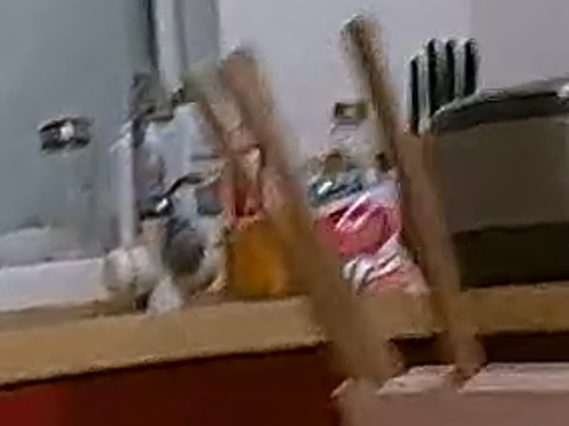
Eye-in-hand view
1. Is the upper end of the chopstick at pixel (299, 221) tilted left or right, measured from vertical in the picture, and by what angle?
Left by 23°.
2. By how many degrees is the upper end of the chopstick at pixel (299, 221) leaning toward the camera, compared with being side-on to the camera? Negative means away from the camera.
-3
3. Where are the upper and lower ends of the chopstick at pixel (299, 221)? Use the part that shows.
(226, 54) and (369, 390)
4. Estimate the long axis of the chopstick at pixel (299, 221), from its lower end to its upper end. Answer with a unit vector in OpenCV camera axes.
(-0.38, -0.92, 0.06)
